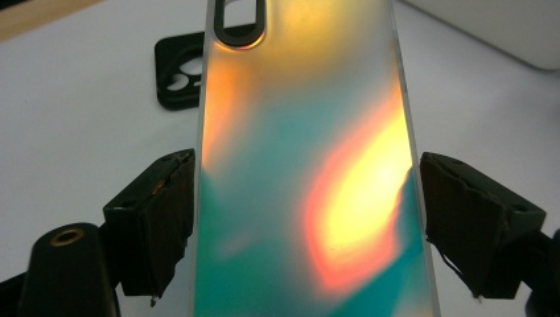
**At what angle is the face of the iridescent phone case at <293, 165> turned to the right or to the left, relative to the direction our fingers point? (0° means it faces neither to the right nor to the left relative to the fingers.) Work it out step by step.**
Normal (right, down, forward): [0.00, -0.27, -0.96]
Fingers: [0.00, -0.30, 0.95]
Result: 0 degrees

